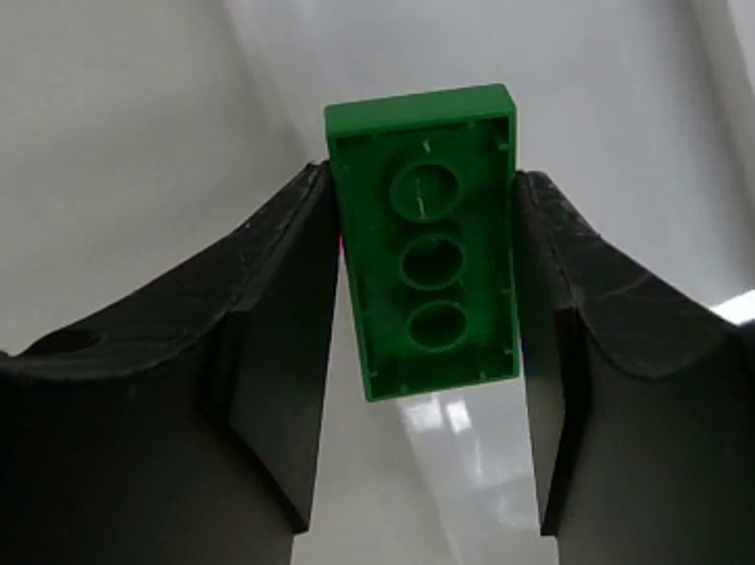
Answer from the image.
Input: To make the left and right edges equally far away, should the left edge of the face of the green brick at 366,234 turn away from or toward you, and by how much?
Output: Turn it 2 degrees away from me
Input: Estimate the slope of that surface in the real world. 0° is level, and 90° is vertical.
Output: 21 degrees
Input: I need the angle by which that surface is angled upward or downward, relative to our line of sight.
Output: 36 degrees downward
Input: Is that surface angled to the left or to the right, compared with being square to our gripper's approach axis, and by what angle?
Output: 7 degrees to the right
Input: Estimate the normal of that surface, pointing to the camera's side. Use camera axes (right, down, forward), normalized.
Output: [0.04, 0.64, -0.77]
